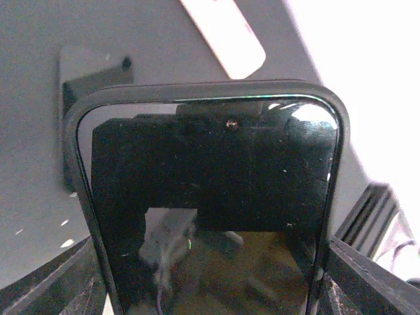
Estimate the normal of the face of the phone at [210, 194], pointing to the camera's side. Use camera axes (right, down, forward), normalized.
[-0.03, 0.34, -0.94]
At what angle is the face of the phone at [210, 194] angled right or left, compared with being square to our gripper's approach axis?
1° left
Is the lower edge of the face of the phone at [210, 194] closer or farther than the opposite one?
farther
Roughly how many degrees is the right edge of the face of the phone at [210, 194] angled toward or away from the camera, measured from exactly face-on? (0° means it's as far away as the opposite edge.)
2° toward the camera
